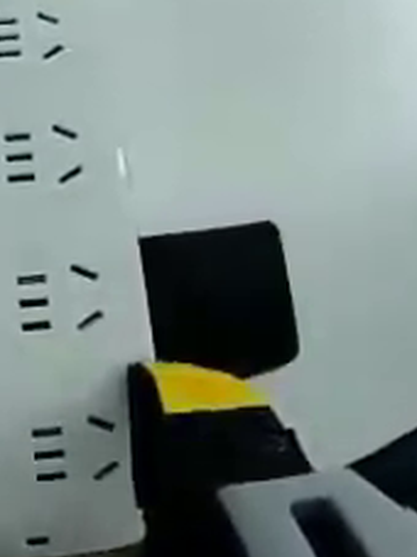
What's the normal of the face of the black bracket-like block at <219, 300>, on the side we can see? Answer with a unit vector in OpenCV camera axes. [0.45, -0.17, -0.88]
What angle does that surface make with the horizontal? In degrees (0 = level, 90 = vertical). 1°
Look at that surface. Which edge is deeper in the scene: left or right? the right edge
